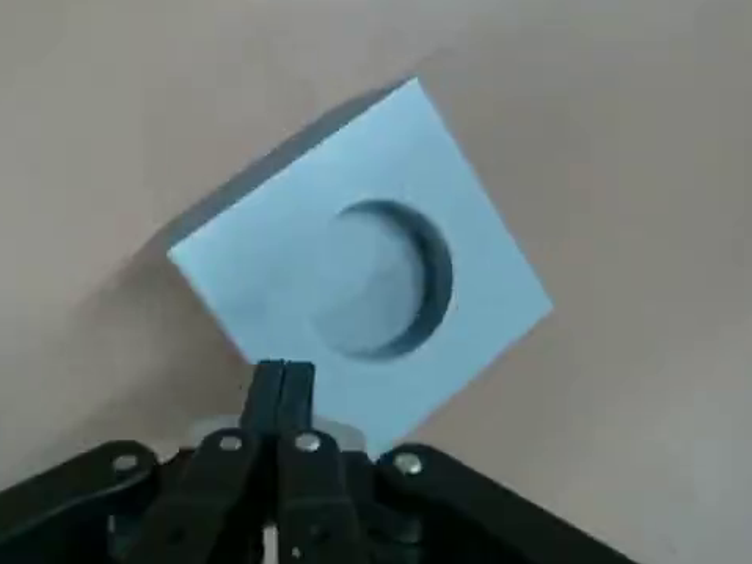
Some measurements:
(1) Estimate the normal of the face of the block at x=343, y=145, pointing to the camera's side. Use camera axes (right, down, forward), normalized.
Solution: (0.34, 0.16, -0.93)
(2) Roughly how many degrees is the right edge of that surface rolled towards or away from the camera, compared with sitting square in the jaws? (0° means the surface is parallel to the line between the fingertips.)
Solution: Away by 15 degrees
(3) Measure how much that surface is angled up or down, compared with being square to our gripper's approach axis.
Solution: Up by 5 degrees
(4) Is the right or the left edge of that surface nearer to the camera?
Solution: Left
